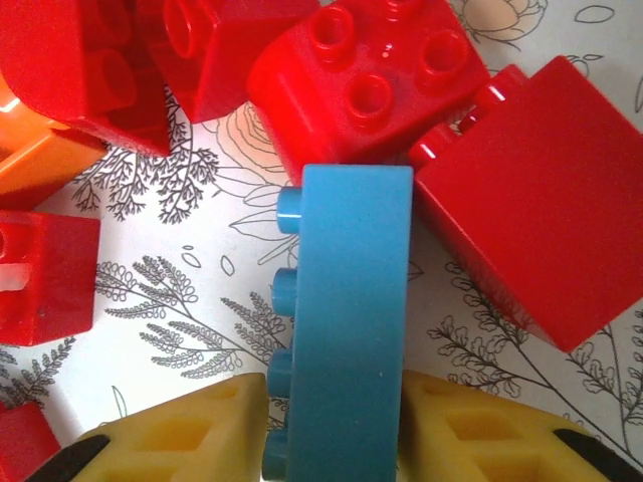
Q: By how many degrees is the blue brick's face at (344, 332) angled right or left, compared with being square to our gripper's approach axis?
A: 7 degrees left
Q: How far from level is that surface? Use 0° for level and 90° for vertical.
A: 2 degrees
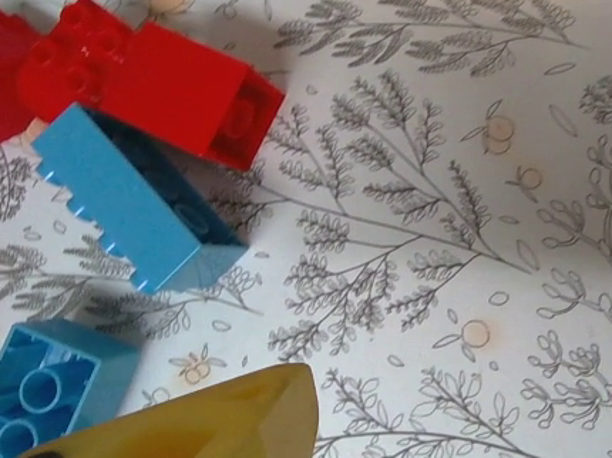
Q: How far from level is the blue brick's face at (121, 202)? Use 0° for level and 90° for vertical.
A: 1 degree
